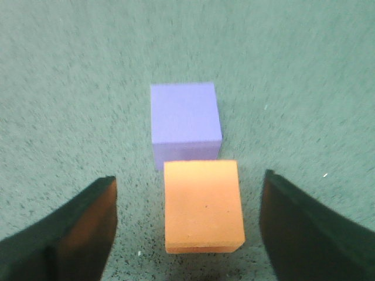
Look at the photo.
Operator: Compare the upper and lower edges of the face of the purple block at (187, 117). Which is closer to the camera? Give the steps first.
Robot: Normal (right, down, forward): (0.02, -0.43, -0.90)
Result: Lower.
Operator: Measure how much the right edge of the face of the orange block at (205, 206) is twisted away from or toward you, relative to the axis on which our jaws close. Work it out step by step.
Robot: Normal (right, down, forward): (0.03, -0.45, -0.89)
Line between the fingertips: (1.00, 0.03, 0.03)
Result: 1° toward.
